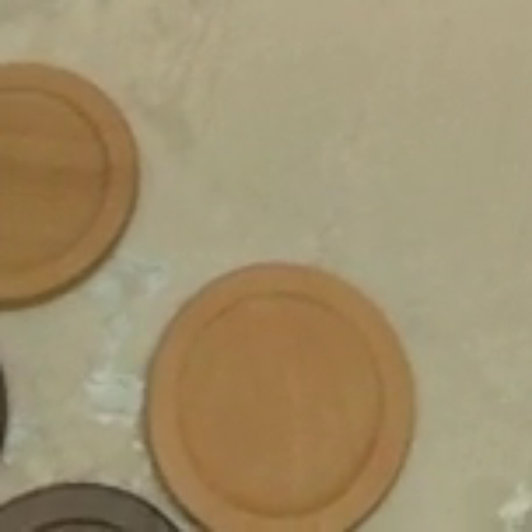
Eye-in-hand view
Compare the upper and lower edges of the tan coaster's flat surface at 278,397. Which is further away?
The upper edge

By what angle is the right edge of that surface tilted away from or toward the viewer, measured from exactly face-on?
Away from the viewer by 5 degrees

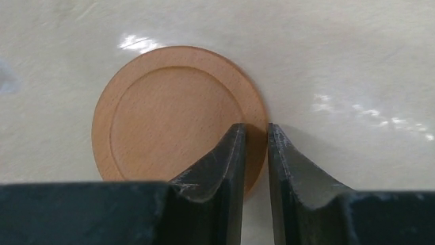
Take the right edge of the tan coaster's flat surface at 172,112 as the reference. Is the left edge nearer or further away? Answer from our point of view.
Further away

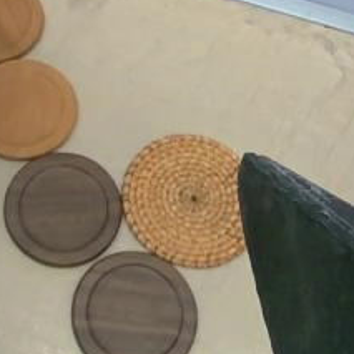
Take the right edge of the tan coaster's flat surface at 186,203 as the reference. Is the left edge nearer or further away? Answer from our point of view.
Nearer

